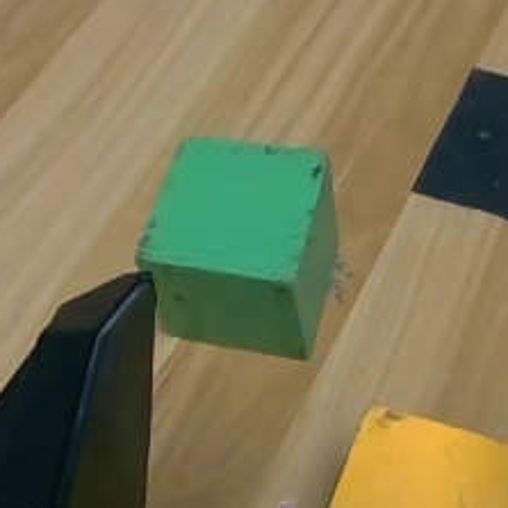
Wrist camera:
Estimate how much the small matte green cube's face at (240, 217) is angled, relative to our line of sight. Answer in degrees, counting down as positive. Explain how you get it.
Normal (right, down, forward): [-0.13, -0.52, -0.85]
Result: -34

